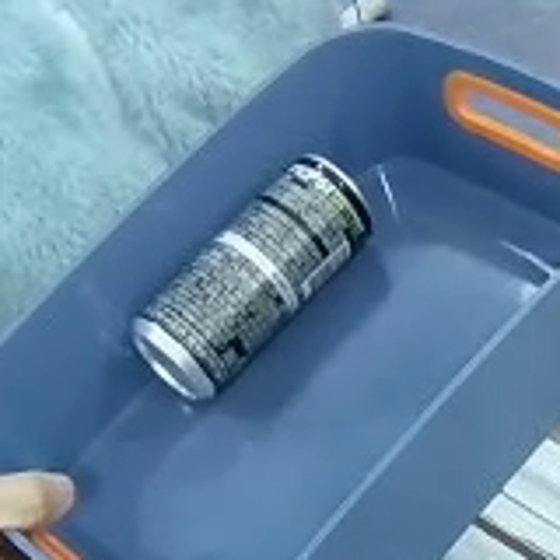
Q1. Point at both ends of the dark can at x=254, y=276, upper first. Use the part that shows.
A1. x=352, y=180 and x=159, y=375

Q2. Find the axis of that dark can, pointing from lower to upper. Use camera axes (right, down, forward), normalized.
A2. x=0.66, y=-0.68, z=0.33

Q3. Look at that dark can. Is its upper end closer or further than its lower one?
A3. Further

